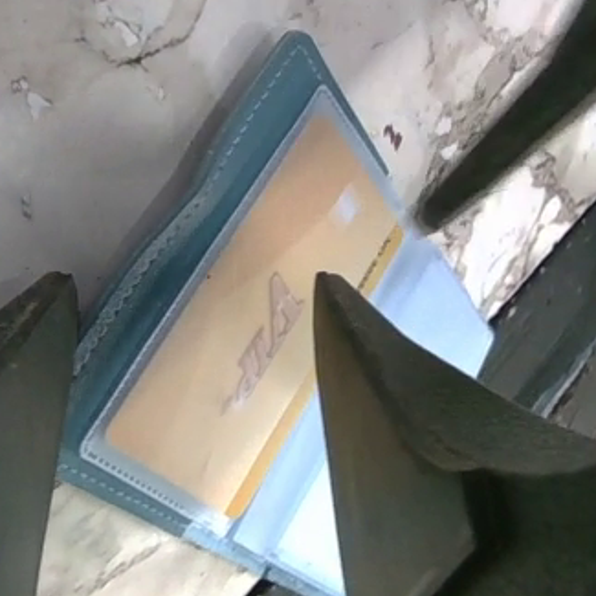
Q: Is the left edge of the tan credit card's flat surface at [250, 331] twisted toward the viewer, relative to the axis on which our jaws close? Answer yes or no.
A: Yes.
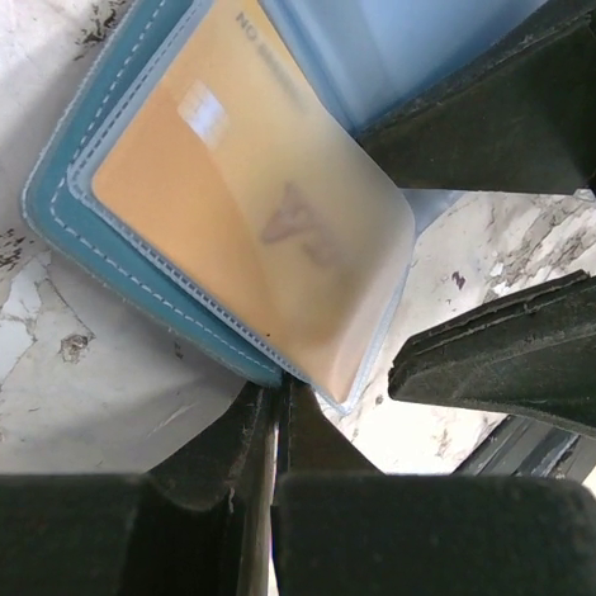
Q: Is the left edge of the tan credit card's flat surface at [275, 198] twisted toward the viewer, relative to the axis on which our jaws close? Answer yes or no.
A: Yes.
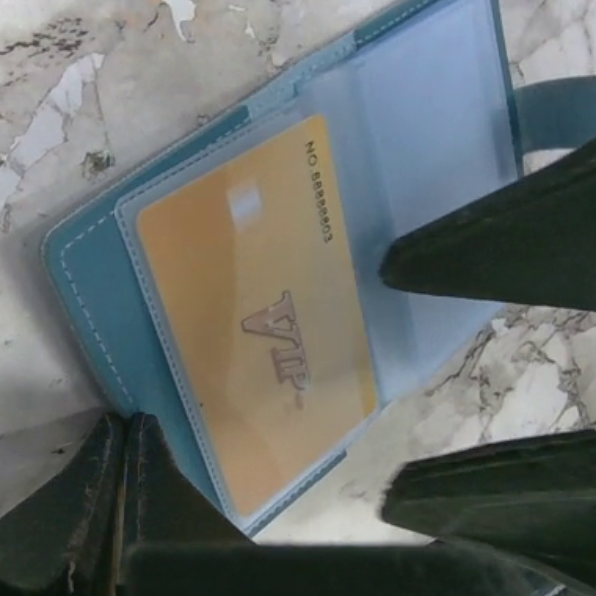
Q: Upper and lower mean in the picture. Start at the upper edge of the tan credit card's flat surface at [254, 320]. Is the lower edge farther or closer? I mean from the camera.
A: Farther.
